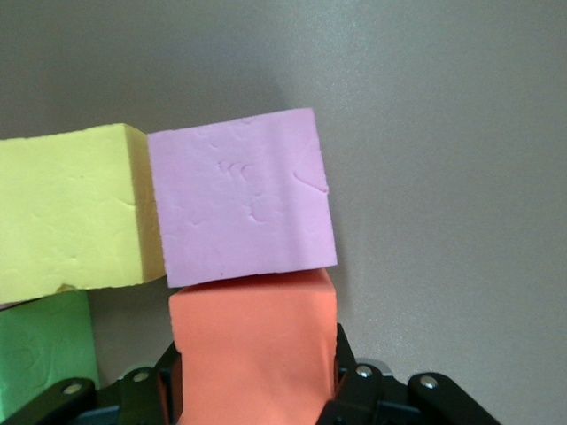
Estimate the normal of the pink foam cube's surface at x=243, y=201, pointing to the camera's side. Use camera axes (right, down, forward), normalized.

[-0.03, -0.07, -1.00]

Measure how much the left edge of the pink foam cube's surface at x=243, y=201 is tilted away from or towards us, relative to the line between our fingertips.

2° away.

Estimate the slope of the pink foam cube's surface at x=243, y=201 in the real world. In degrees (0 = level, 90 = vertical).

2°.

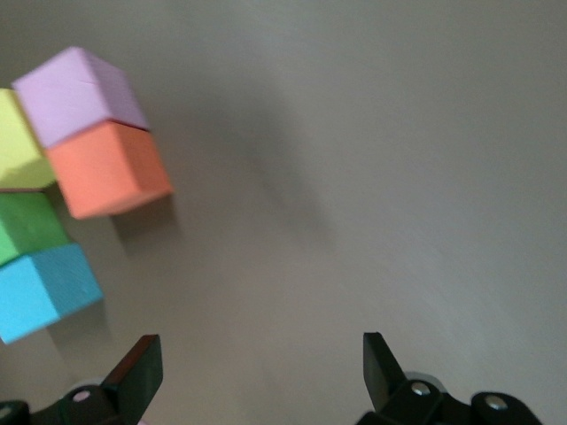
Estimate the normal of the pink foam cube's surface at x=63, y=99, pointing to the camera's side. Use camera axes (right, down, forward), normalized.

[-0.15, 0.04, -0.99]

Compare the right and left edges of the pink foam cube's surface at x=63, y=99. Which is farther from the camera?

Left.

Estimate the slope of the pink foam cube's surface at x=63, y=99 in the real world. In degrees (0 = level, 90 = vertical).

2°.

